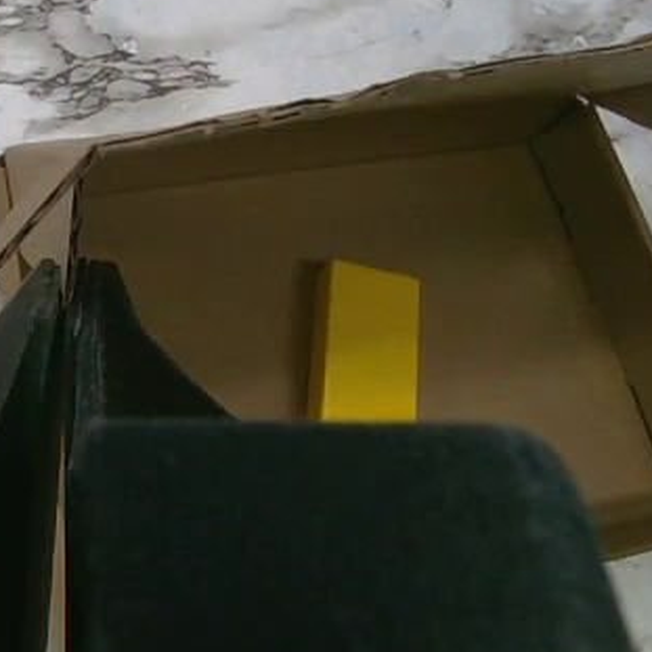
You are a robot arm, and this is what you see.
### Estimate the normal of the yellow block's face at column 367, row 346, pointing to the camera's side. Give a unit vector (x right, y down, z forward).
[0.38, -0.20, -0.90]

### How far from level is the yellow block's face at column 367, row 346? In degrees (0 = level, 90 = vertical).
2 degrees.

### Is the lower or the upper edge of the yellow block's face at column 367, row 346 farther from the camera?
The upper edge.

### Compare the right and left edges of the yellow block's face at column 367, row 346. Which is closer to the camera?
The left edge.

